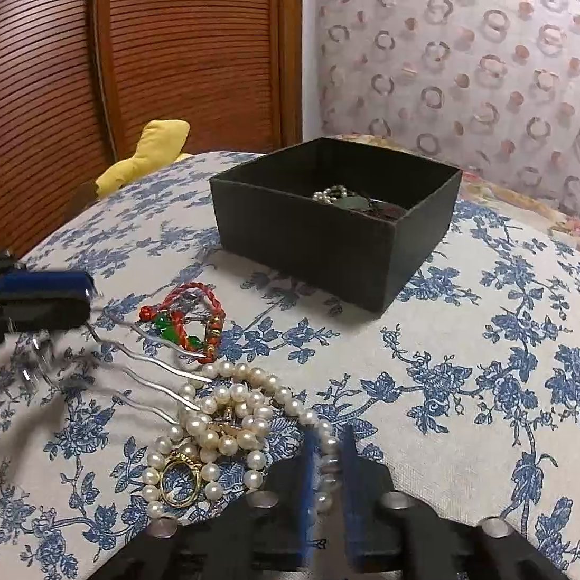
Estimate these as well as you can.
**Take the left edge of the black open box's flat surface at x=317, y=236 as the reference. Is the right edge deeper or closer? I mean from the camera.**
Closer.

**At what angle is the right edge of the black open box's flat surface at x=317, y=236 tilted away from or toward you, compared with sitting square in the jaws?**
Toward by 34 deg.

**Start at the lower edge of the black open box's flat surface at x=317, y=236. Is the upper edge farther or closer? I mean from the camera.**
Closer.

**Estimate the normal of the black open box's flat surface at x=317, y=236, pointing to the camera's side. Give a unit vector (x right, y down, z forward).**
x=-0.62, y=0.55, z=-0.56

